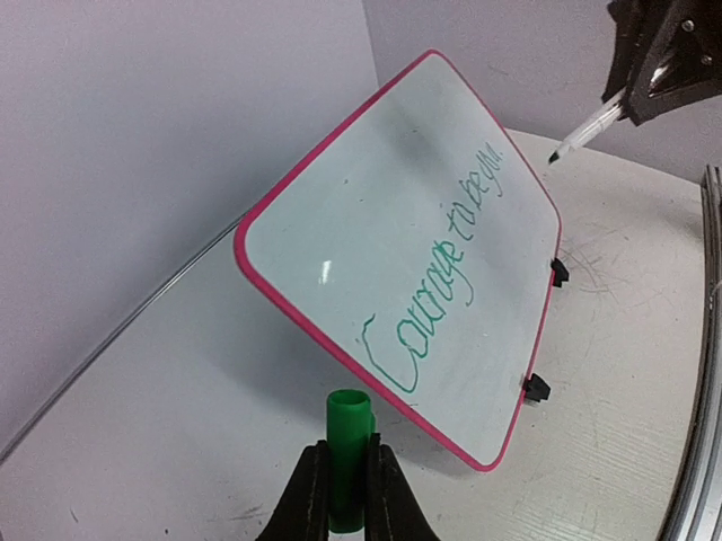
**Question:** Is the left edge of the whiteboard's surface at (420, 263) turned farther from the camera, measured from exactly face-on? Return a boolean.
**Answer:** False

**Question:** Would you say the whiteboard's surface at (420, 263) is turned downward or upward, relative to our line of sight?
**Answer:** Upward

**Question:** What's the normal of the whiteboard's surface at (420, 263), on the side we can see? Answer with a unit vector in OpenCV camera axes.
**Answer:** (0.57, -0.22, -0.79)

